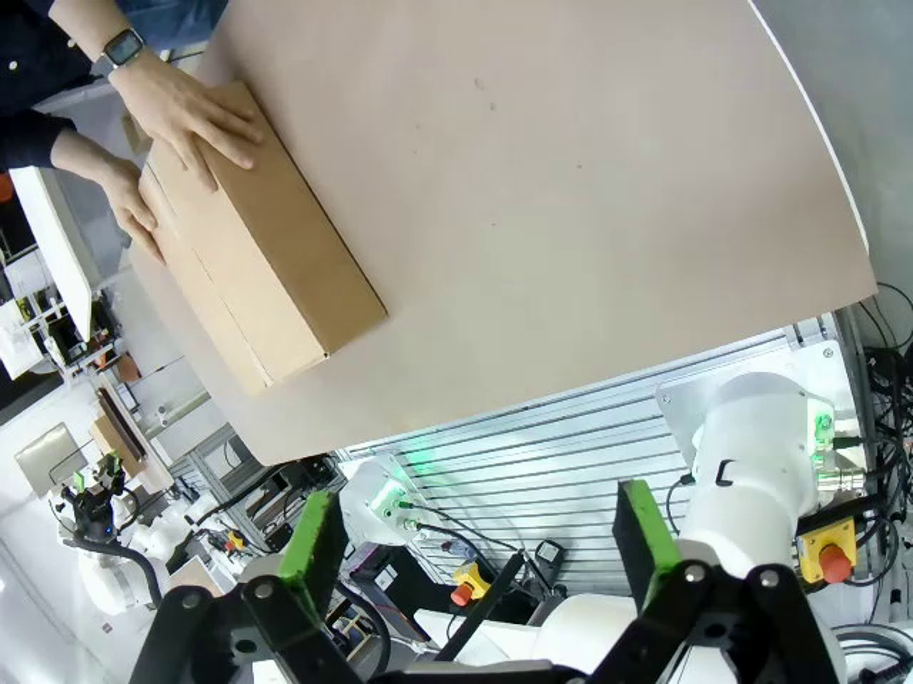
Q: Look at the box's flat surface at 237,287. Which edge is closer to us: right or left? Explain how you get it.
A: Normal (right, down, forward): x=-0.54, y=0.48, z=-0.70
Result: The right edge
